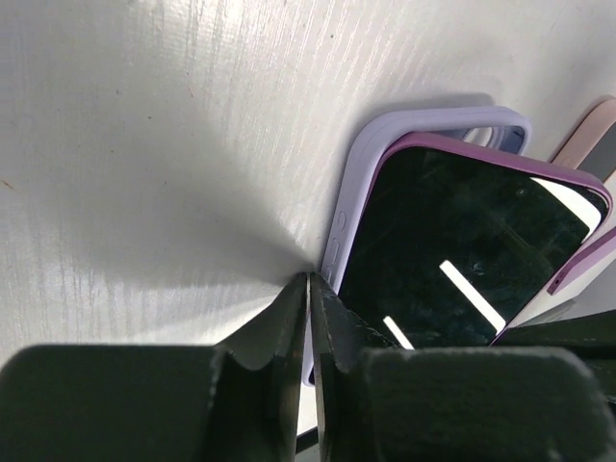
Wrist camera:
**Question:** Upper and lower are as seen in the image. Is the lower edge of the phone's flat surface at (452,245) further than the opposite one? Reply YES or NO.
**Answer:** YES

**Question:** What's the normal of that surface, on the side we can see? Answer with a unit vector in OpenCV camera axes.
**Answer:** (-0.03, 0.60, -0.80)

